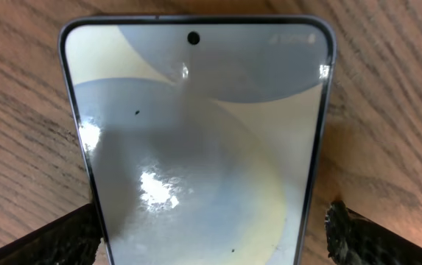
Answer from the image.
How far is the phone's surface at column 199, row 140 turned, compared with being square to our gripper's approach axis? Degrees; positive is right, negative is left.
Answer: 0
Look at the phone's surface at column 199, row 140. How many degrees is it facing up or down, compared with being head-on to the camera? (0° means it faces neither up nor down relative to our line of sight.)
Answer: 23° down.
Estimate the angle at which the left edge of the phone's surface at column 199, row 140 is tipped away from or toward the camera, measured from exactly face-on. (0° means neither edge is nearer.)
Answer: 4° away.
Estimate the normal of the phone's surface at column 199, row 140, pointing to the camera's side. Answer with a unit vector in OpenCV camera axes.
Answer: (-0.03, 0.36, -0.93)
